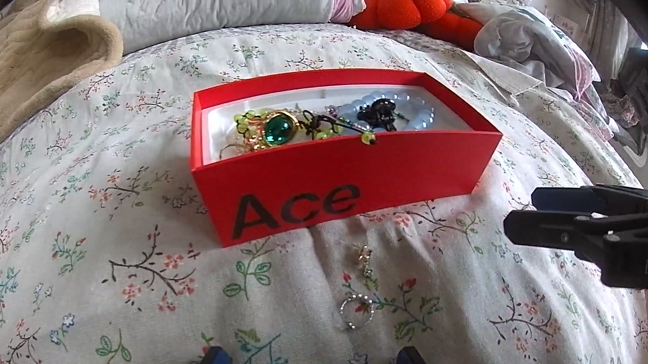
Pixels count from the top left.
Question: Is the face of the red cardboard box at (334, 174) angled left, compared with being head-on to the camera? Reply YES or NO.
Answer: NO

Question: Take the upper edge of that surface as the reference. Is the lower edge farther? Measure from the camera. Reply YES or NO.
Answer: YES

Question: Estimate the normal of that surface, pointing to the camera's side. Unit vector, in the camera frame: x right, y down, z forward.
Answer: [0.33, 0.65, -0.69]

